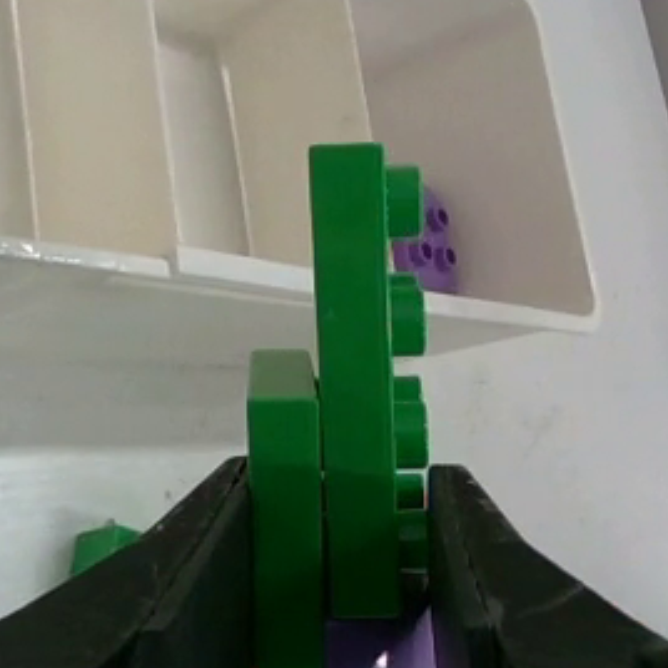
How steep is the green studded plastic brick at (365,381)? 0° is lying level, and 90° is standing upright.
16 degrees

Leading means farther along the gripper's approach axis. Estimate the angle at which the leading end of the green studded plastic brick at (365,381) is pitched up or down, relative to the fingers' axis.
Up by 44 degrees

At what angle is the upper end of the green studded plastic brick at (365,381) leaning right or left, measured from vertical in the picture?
Left by 1 degree

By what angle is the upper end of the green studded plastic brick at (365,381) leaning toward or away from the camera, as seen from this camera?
Toward by 6 degrees

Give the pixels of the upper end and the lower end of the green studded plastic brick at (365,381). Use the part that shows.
(360,145) and (370,617)

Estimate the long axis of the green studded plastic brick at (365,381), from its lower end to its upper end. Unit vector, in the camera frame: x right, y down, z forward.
x=-0.02, y=-1.00, z=-0.05

